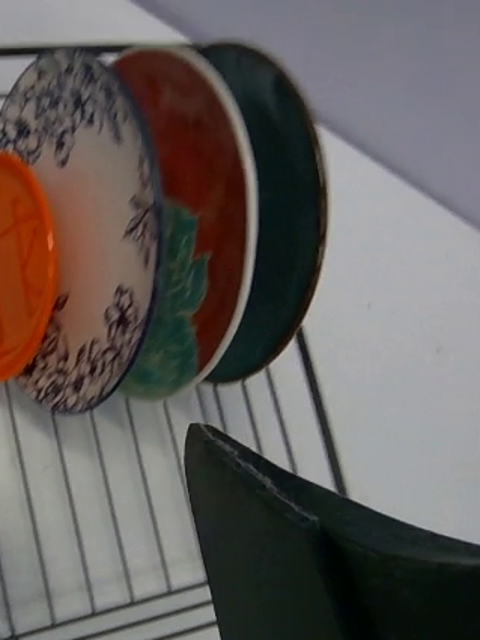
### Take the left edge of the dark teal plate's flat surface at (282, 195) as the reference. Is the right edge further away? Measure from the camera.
no

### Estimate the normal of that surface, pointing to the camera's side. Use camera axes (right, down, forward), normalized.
x=-0.67, y=0.05, z=-0.74

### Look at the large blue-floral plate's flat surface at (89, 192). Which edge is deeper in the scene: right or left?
left

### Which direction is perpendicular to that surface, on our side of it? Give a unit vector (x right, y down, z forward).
x=-0.68, y=0.13, z=-0.72

